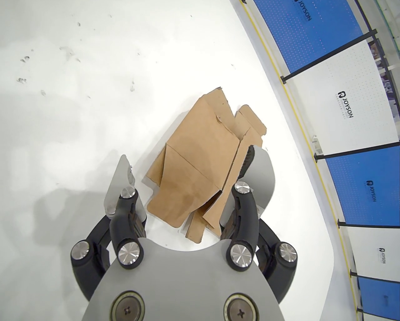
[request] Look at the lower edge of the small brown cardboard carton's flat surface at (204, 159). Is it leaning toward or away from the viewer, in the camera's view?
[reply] Toward the viewer
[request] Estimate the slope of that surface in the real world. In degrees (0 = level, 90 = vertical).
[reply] 1 deg
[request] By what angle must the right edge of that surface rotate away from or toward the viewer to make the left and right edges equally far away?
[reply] Turn it 38 deg toward the viewer
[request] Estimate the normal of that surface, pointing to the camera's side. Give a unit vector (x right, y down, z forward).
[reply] [0.58, -0.15, -0.80]
